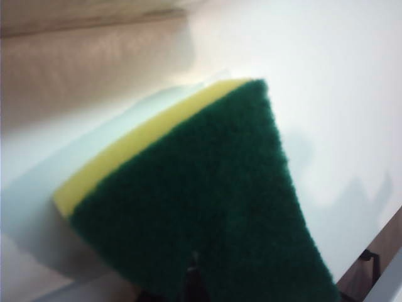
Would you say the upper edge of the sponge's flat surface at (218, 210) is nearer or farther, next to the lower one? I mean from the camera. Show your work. Normal (right, down, forward): [0.49, 0.08, -0.87]
Result: Nearer
